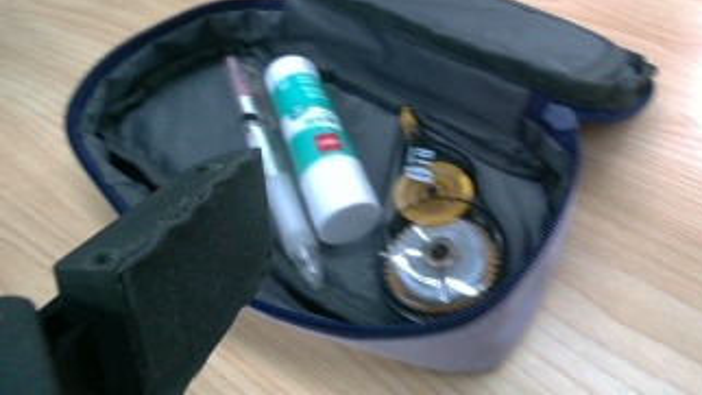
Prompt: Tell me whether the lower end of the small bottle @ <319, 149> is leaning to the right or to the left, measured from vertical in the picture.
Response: To the right.

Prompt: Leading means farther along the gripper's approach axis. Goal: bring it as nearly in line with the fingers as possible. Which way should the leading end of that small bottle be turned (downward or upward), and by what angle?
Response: Turn it 32 degrees downward.

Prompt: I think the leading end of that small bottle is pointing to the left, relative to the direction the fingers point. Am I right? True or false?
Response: True.

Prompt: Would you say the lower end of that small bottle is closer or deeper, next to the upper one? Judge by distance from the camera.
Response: Closer.

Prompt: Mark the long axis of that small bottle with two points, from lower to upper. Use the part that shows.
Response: <356, 239> and <281, 57>

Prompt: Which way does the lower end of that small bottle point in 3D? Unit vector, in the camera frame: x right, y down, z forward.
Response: (0.33, 0.76, -0.56)

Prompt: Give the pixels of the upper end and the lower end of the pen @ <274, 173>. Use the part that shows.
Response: <232, 56> and <316, 288>

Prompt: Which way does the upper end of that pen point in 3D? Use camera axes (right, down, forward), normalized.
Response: (-0.35, -0.73, 0.58)

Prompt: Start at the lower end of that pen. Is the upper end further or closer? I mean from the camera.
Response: Further.

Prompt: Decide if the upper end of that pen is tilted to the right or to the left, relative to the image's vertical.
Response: To the left.

